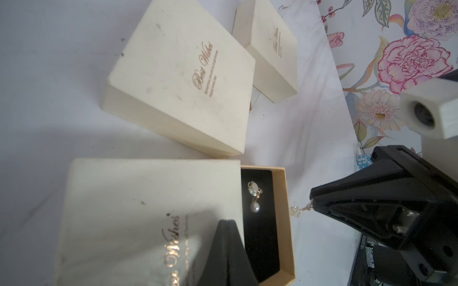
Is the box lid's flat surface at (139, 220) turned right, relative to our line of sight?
yes
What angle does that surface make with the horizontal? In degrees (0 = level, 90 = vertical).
1 degree
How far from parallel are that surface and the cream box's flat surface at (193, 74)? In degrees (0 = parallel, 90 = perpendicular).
0 degrees
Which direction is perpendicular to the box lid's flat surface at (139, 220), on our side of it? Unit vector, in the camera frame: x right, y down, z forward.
x=0.64, y=-0.18, z=-0.75
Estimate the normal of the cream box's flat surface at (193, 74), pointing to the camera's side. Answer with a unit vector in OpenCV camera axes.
x=0.64, y=-0.18, z=-0.75
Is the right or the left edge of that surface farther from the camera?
right
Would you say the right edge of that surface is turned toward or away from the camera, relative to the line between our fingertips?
away
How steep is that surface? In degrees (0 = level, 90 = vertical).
0 degrees
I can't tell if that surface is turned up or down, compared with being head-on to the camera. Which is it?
up
